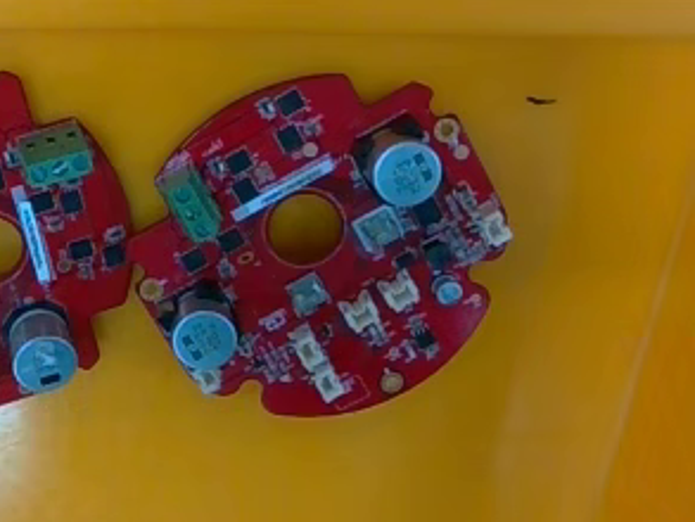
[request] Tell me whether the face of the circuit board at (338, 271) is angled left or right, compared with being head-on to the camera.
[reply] Right
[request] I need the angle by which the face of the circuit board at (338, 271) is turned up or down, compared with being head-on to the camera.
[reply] 23 deg down
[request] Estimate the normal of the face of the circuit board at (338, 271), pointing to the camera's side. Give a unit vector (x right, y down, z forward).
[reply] [0.19, 0.37, -0.91]
